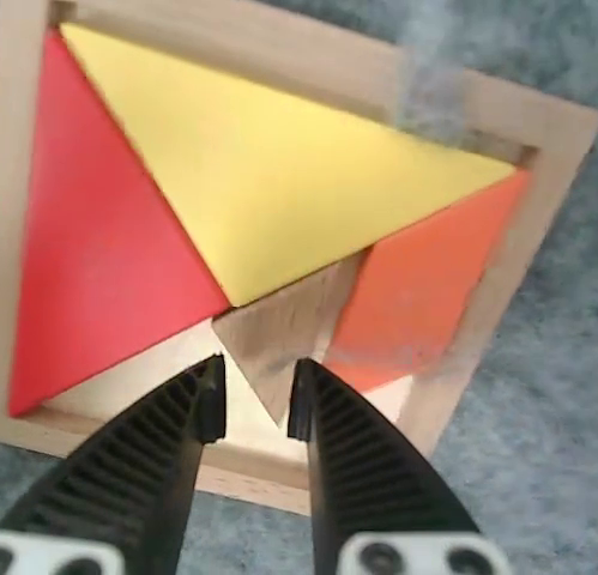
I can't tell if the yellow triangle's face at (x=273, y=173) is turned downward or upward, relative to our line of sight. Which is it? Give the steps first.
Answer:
Normal (right, down, forward): [0.02, 0.37, -0.93]
Result: down
